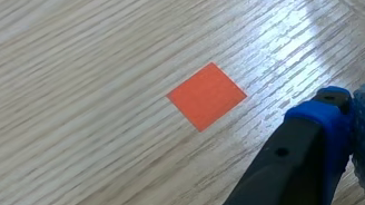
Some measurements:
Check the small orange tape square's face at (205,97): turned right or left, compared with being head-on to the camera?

Left.

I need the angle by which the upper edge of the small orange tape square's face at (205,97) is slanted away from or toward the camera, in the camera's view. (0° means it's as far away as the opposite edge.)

Away by 28°.

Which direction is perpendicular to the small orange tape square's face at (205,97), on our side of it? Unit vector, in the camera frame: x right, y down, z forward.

x=-0.28, y=-0.44, z=-0.85

